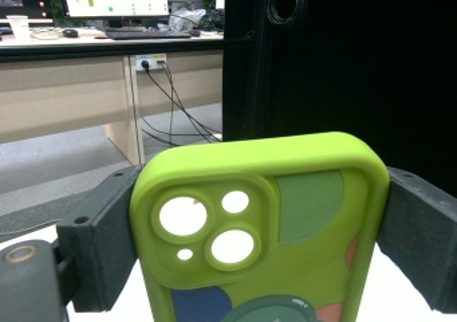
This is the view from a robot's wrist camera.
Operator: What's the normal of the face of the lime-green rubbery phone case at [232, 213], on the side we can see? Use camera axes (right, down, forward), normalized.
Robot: [0.11, 0.33, -0.94]
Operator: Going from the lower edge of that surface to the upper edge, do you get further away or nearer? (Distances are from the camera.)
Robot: Nearer
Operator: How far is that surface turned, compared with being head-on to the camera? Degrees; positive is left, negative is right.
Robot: -8
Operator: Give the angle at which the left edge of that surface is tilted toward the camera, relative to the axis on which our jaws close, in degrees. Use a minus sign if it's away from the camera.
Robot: 7
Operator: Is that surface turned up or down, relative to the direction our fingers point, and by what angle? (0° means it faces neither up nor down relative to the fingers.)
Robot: 2 degrees down
